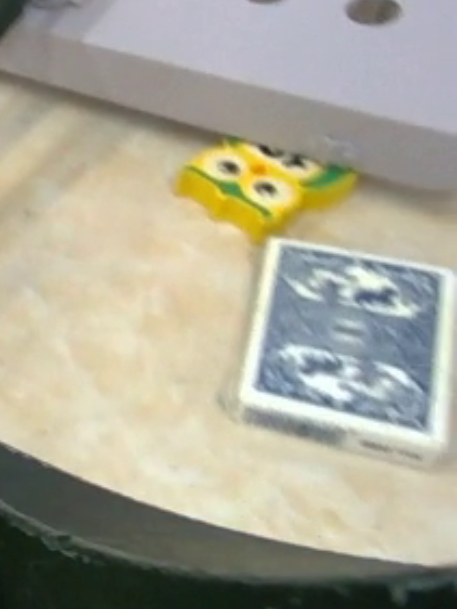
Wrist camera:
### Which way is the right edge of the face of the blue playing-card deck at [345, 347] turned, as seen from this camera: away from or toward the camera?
Away.

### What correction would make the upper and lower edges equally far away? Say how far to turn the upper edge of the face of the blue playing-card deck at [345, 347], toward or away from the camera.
Turn it toward the camera by 33°.

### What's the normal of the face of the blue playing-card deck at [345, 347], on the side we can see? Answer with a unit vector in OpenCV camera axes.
[0.17, -0.56, -0.81]

